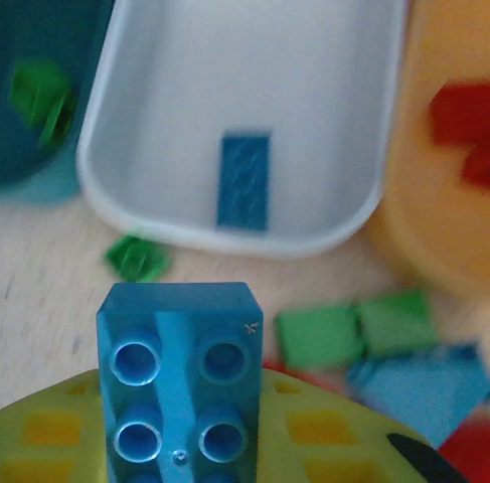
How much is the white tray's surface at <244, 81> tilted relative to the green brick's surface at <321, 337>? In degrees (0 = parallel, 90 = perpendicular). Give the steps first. Normal (right, down, forward): [0.02, -0.23, -0.97]
Other normal: [0.01, -0.25, -0.97]
Result: 2 degrees
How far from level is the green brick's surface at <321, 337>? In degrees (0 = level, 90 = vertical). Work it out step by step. Normal (right, down, forward): [0.01, -0.25, -0.97]
Up: [0.02, -0.22, -0.98]
Result: 2 degrees
